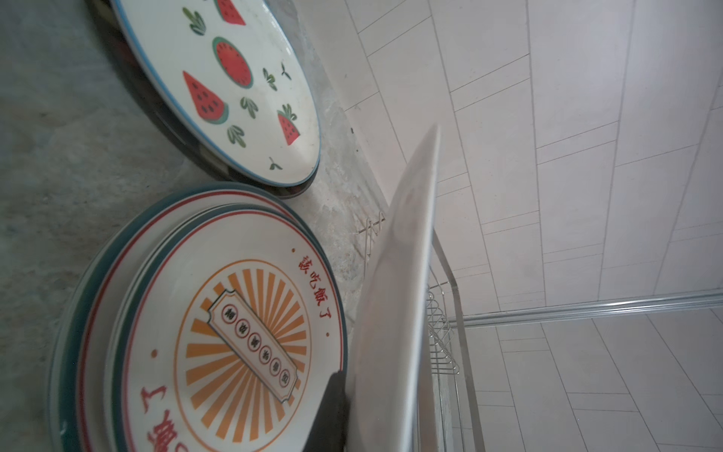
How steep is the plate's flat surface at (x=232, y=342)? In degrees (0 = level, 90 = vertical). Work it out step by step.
Normal (right, down, forward): (0.90, -0.25, -0.36)
Up: (0.89, -0.25, -0.38)
Result: 1 degree
